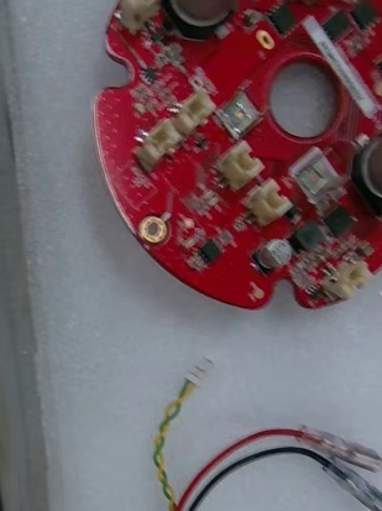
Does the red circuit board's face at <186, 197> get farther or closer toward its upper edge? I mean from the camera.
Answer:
farther
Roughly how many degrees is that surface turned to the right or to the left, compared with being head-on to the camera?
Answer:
right by 19 deg
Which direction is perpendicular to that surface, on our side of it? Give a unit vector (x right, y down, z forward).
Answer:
(0.32, -0.18, -0.93)
